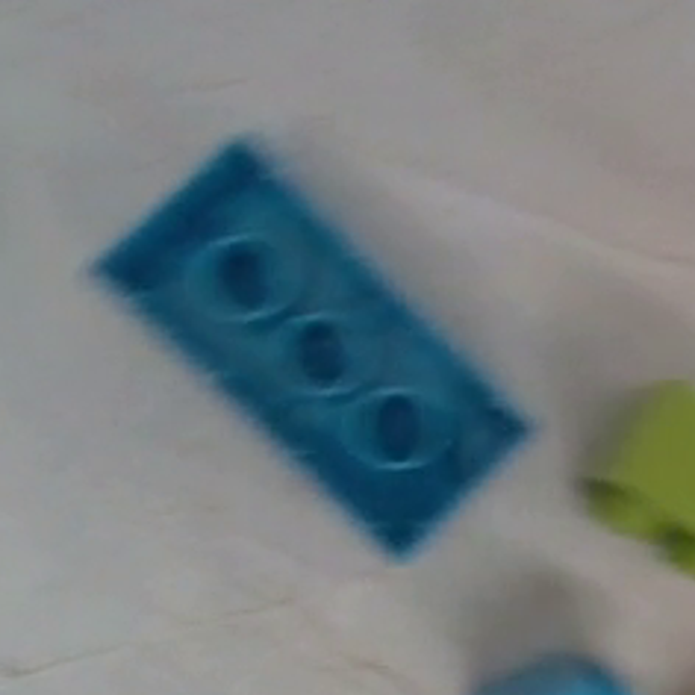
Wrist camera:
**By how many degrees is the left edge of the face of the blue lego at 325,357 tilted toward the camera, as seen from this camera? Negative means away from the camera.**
-6

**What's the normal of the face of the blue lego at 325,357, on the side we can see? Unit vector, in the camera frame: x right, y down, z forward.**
x=-0.09, y=-0.04, z=-0.99

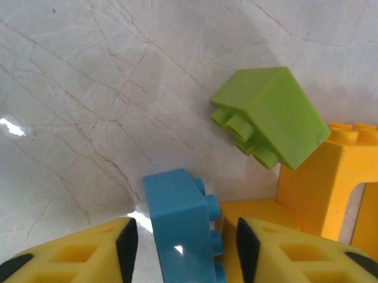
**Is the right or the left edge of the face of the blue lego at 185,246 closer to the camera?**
The left edge

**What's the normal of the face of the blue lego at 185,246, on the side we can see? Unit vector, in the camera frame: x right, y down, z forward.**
x=0.24, y=0.26, z=-0.93

